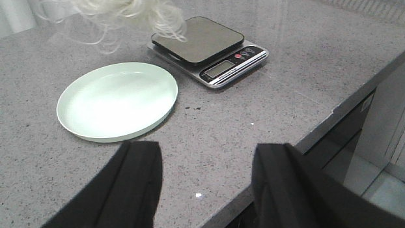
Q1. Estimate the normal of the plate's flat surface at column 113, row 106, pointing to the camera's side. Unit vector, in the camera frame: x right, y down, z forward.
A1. (-0.07, -0.72, -0.69)

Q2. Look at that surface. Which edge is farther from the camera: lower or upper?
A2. The upper edge

